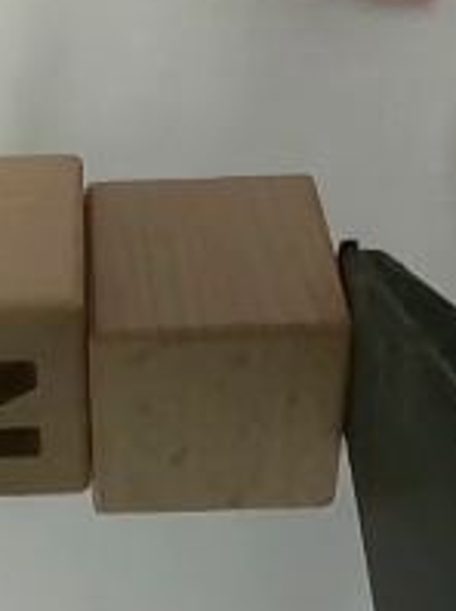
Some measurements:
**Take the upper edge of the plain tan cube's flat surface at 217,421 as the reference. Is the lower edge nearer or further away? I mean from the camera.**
Further away.

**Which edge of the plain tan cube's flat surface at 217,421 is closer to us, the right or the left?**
The left edge.

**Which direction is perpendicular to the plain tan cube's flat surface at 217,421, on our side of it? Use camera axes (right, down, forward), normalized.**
[0.11, 0.65, -0.76]

